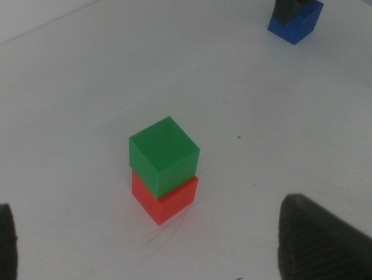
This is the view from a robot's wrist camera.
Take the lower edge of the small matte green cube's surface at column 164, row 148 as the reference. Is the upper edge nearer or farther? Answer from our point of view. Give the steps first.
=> Normal (right, down, forward): [0.06, -0.55, -0.83]
Result: farther
